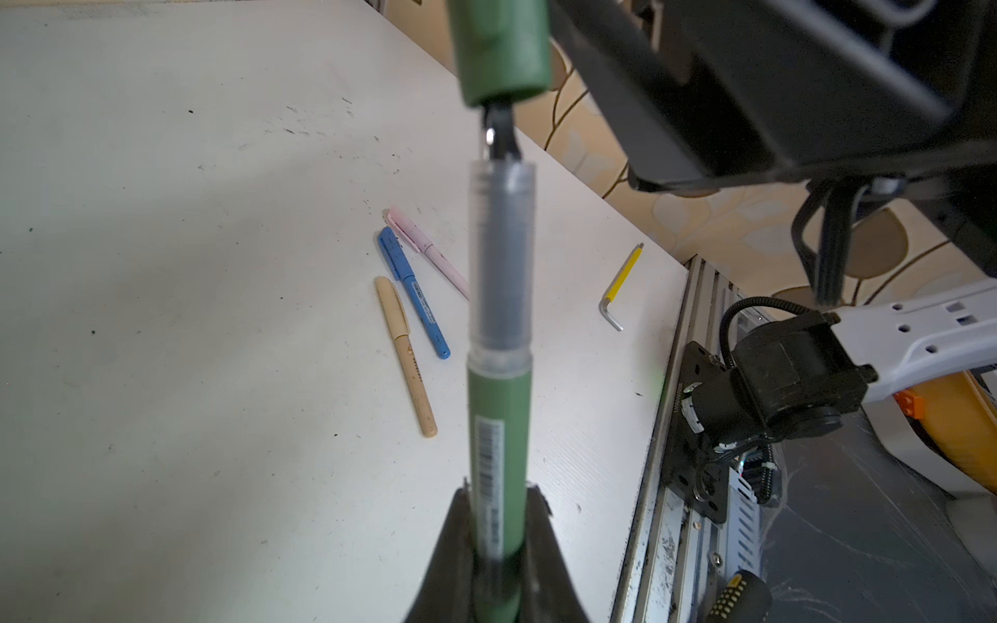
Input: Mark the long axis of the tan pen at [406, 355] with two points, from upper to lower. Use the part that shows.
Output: [382, 275] and [431, 437]
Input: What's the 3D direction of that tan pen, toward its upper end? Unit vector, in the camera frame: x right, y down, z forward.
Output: (-0.39, -0.84, 0.37)
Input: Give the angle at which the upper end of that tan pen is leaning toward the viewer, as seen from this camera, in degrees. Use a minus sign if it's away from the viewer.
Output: -22
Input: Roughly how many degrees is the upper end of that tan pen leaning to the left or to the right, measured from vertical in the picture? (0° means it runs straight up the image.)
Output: Left by 17 degrees.
